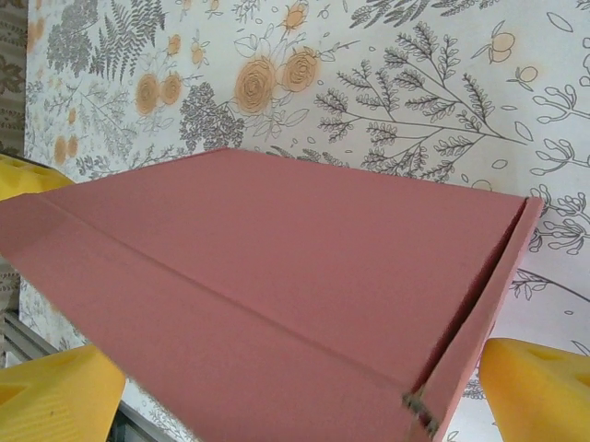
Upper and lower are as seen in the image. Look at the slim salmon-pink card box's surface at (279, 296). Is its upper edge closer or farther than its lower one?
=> farther
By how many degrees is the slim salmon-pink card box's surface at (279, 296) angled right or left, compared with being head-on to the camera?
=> 5 deg left
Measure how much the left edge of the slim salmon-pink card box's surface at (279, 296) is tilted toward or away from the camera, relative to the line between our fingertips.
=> 1 deg away from the camera
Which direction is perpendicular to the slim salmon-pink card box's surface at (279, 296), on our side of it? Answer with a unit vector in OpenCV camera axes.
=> [-0.03, -0.92, -0.40]
